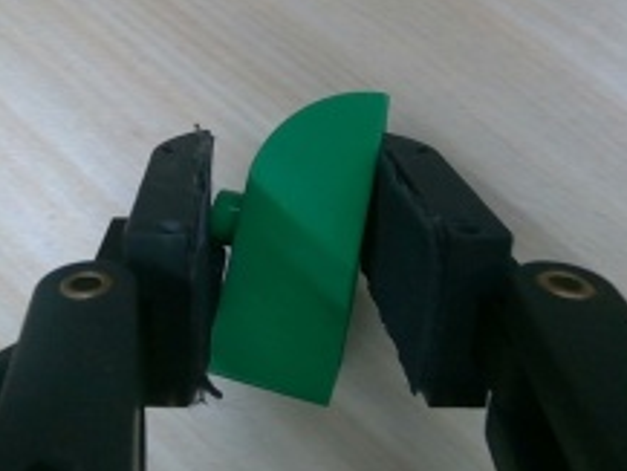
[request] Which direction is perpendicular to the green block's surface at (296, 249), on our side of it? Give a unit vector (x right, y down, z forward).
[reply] [0.08, -0.11, -0.99]
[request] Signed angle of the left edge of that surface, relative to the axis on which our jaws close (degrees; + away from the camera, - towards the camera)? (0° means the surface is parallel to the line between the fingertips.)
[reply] 3
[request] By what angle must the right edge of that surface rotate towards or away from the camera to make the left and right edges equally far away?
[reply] Turn it 3° towards the camera
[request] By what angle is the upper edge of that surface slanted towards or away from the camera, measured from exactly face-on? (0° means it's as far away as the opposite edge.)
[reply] 5° away
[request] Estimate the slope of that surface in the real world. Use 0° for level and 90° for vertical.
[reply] 8°
